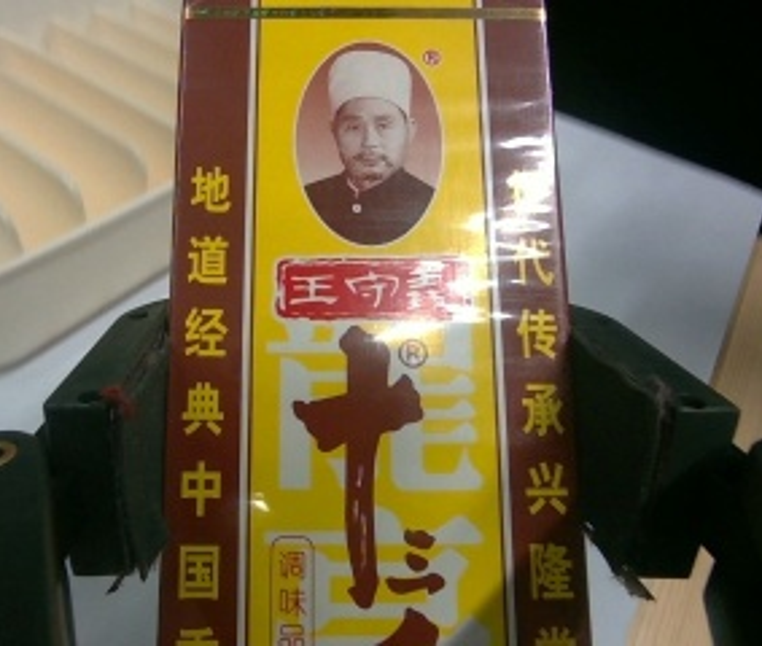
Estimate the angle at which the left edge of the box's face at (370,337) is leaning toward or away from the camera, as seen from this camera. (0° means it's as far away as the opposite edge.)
toward the camera by 6 deg
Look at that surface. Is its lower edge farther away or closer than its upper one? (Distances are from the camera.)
closer
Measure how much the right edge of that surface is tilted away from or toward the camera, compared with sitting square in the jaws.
0 deg
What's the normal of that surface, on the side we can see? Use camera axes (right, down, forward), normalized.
x=0.12, y=-0.17, z=-0.98
